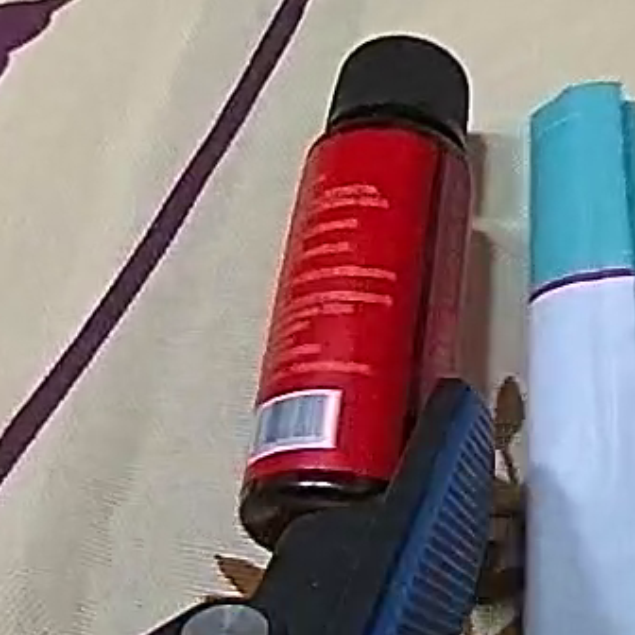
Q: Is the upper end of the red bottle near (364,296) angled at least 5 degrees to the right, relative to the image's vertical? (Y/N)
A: Y
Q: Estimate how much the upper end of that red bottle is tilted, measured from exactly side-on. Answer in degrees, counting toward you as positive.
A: -38
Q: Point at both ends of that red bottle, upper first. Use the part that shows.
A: (431,41) and (306,553)
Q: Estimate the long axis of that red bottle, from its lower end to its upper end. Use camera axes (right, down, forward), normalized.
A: [0.22, -0.79, 0.57]
